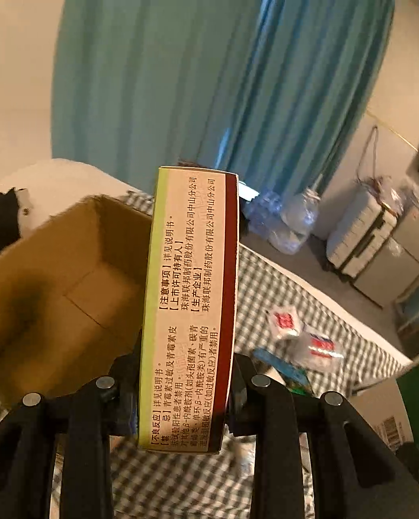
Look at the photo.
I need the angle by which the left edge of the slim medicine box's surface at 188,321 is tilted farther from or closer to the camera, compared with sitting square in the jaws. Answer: 0 degrees
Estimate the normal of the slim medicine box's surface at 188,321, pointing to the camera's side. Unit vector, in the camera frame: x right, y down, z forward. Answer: (0.12, -0.22, -0.97)
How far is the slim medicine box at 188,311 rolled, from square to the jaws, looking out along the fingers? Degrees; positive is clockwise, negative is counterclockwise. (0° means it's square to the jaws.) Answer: 4
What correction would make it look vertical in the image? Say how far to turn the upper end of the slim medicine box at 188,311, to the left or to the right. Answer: Turn it 4 degrees left
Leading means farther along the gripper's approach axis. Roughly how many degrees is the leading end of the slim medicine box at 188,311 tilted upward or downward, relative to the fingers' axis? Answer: 65 degrees up
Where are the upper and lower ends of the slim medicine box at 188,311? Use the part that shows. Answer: 196,167 and 178,454
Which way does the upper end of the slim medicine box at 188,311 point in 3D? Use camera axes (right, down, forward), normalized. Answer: (0.04, -0.97, 0.23)
